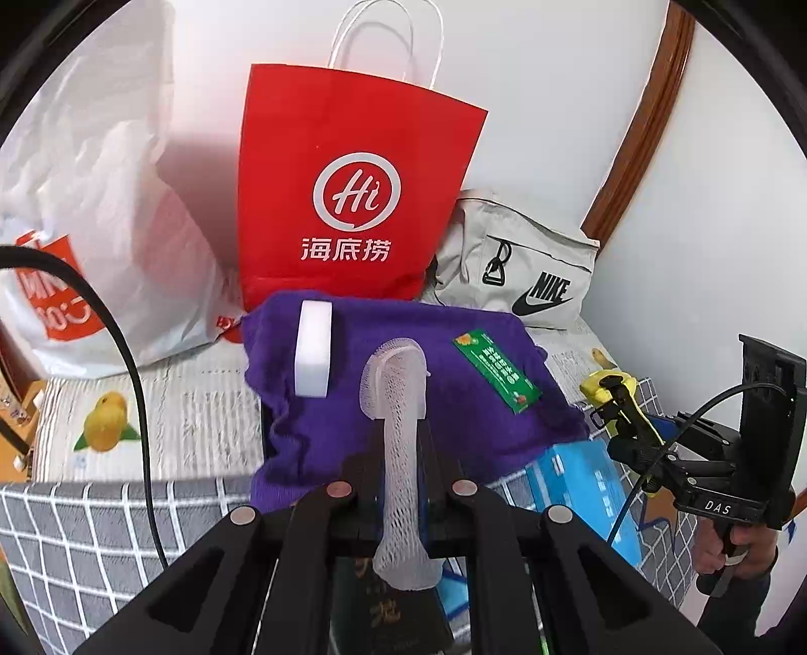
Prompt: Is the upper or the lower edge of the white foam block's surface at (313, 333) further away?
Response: upper

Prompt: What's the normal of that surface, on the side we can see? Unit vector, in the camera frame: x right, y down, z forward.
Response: (0.25, -0.69, -0.68)

